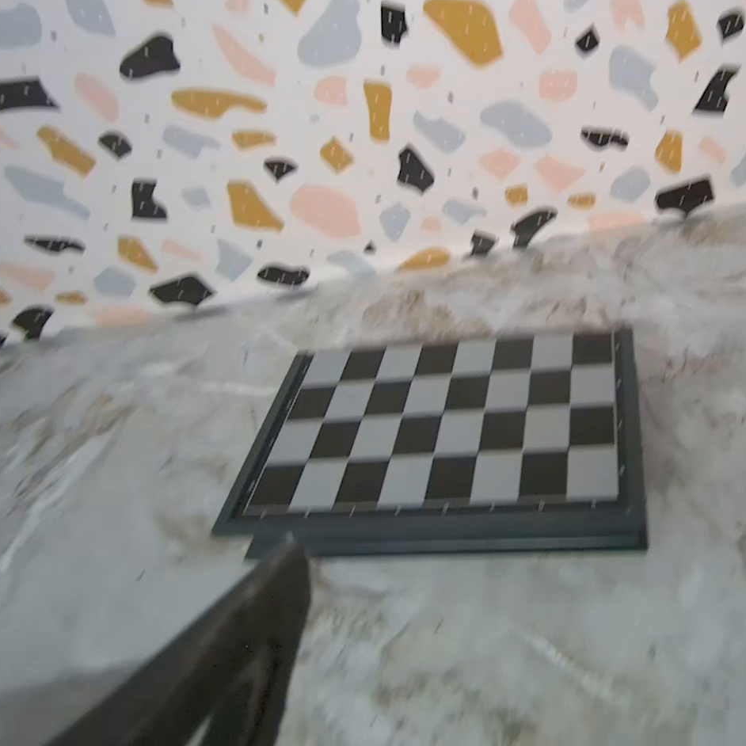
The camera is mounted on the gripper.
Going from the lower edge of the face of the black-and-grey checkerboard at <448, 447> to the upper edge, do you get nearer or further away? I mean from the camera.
Further away.

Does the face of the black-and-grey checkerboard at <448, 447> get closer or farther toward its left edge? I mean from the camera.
Farther.

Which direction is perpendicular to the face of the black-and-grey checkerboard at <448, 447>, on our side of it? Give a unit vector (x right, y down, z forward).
(-0.40, -0.60, -0.70)

